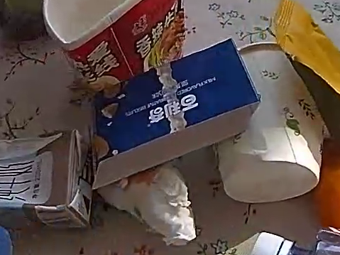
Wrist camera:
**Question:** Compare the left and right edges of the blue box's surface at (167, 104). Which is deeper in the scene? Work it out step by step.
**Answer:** Normal (right, down, forward): x=-0.37, y=-0.59, z=-0.72
Result: Left

